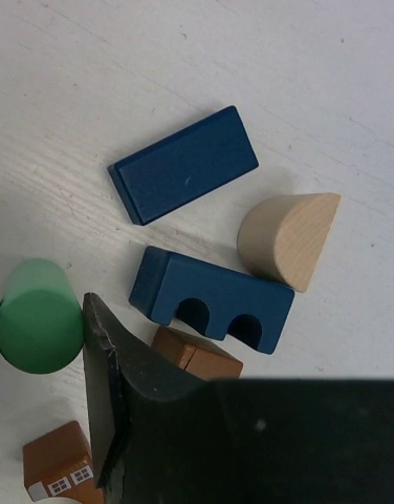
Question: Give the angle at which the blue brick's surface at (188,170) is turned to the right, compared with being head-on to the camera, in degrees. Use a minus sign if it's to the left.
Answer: 23

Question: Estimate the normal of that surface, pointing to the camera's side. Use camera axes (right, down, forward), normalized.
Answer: (0.41, 0.10, -0.91)

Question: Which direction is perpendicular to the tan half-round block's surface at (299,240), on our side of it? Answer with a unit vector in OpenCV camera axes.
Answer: (0.36, 0.10, -0.93)

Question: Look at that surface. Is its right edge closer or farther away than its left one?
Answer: Farther away.

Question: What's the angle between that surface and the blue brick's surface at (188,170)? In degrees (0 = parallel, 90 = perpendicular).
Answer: 3 degrees.

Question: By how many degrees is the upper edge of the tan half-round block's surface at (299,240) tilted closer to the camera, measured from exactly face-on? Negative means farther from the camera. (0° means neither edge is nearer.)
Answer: 5

